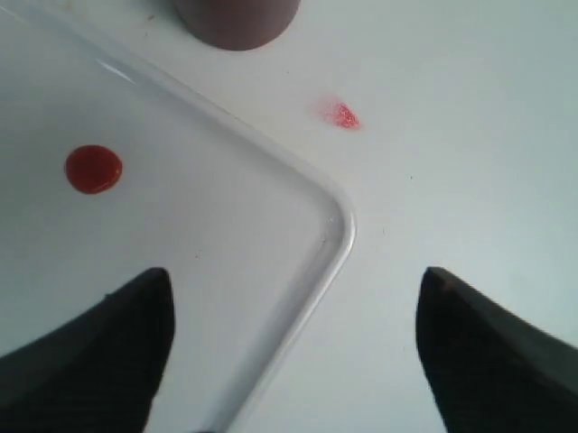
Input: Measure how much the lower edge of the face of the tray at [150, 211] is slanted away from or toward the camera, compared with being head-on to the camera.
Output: Away from the camera by 2°
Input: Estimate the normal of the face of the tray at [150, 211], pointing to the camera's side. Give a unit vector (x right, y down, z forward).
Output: (0.03, 0.04, -1.00)
